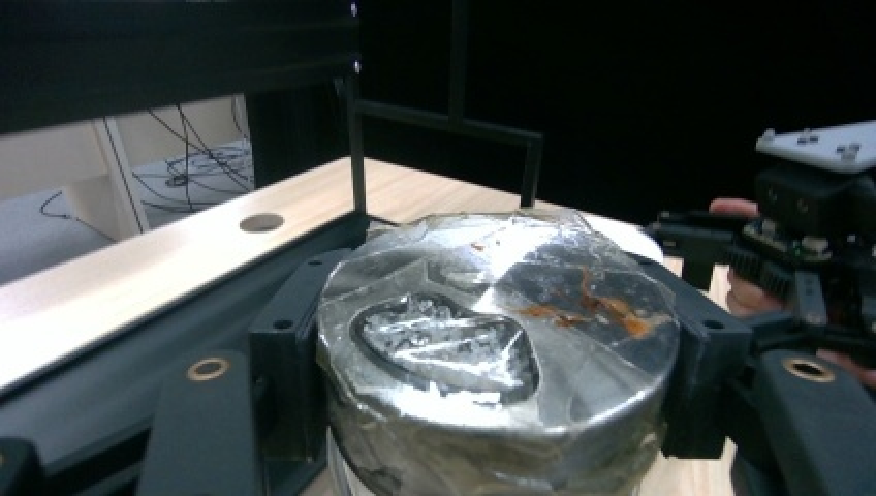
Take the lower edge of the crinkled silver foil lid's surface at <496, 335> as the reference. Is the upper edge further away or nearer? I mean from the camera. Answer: further away
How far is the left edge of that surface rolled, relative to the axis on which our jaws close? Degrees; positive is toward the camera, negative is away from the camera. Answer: 0
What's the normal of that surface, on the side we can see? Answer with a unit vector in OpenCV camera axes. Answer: [0.00, -0.83, -0.56]
